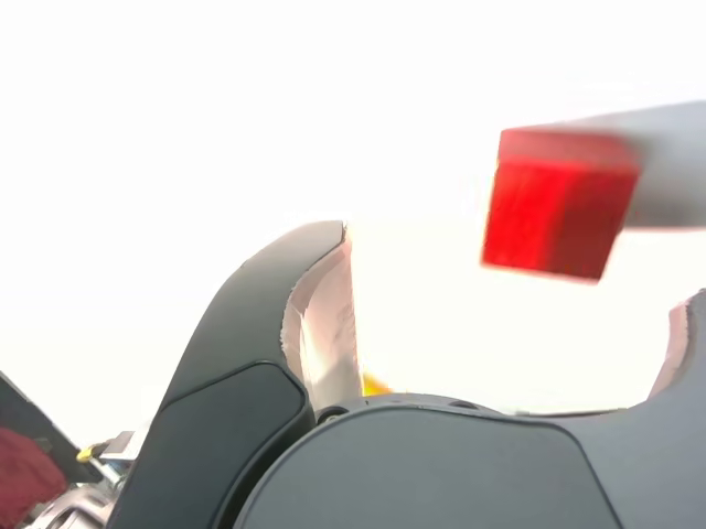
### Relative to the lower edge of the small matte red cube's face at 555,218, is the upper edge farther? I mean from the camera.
No

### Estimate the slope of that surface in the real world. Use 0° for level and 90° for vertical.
2°

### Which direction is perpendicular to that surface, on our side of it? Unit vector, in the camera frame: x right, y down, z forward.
[-0.29, 0.50, -0.81]

